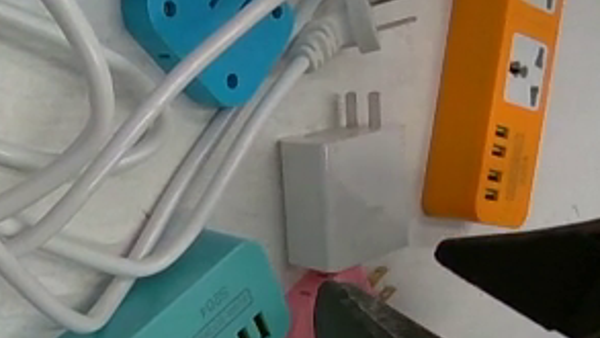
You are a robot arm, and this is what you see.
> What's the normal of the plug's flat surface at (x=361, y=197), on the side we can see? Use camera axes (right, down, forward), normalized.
(0.73, 0.05, -0.68)
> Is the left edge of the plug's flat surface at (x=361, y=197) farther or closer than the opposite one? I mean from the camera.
Closer.
